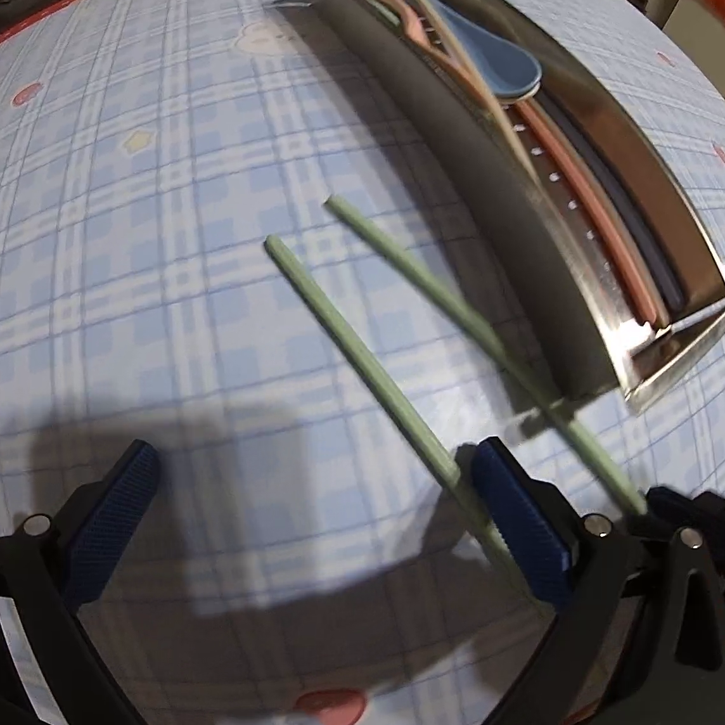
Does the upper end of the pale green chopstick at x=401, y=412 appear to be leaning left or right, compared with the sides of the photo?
left
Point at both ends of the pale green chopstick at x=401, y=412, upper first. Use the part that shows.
x=268, y=236 and x=527, y=588
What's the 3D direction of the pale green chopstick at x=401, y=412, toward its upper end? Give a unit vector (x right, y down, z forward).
[-0.60, -0.80, 0.11]
